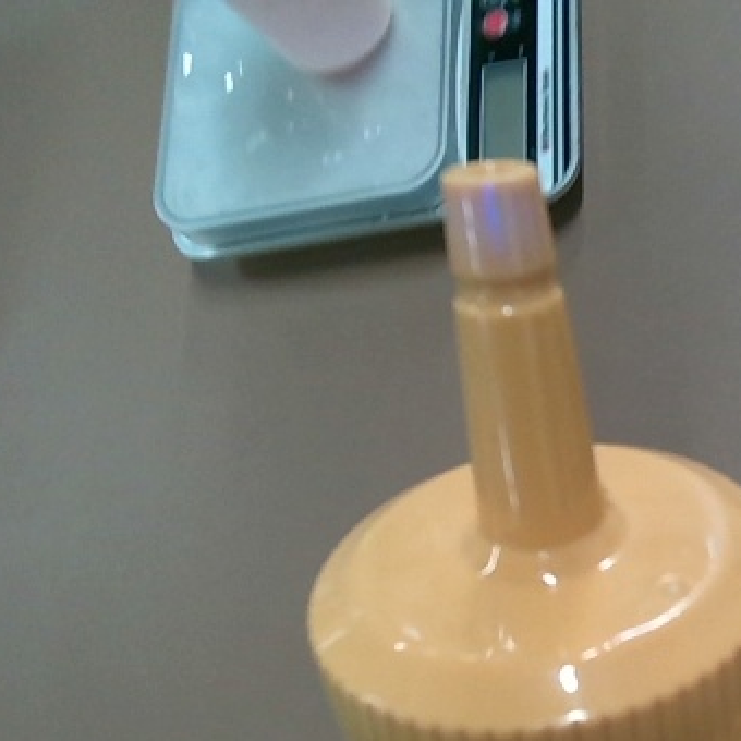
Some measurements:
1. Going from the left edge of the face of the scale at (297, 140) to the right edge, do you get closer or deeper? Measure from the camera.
Closer.
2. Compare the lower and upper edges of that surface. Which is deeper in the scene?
The upper edge.
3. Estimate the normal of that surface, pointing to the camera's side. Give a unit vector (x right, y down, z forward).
[-0.49, -0.35, -0.80]
